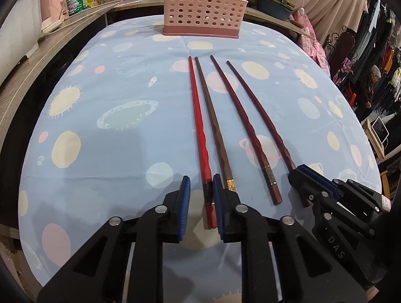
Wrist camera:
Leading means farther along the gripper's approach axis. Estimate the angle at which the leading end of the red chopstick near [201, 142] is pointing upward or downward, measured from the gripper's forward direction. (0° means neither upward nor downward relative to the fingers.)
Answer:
45 degrees upward.
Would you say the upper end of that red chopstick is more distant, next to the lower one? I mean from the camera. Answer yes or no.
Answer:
Yes.
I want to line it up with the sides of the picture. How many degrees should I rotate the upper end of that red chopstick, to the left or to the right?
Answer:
Turn it 8 degrees to the right.
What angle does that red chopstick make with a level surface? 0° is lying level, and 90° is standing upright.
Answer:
0 degrees.
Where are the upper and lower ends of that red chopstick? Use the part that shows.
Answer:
[189, 56] and [213, 228]
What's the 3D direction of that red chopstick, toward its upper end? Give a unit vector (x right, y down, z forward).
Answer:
x=-0.12, y=-0.90, z=0.42
